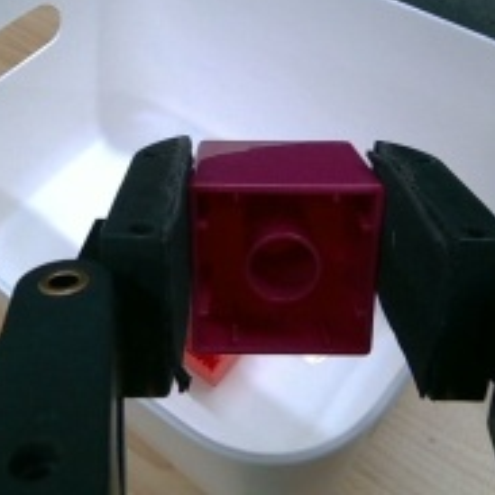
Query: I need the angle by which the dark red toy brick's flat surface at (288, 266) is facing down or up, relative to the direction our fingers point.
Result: up by 3°
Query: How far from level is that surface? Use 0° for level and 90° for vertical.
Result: 54°
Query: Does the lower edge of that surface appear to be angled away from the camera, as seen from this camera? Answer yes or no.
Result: yes
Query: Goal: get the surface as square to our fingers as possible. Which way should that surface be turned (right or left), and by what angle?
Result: 0°
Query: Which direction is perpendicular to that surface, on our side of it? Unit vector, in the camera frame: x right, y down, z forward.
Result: x=0.03, y=0.37, z=-0.93
